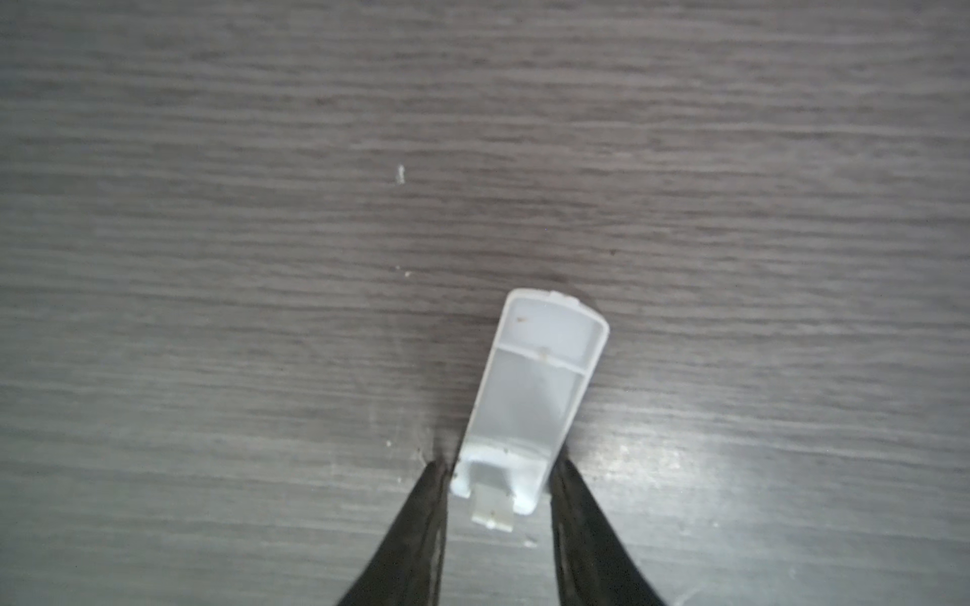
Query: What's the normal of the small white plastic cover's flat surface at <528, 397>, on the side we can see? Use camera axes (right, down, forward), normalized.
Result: x=-0.04, y=0.29, z=-0.96
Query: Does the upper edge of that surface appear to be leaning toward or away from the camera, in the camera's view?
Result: Toward
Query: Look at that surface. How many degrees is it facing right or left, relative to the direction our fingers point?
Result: 1 deg left
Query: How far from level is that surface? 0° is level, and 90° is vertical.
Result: 2 deg
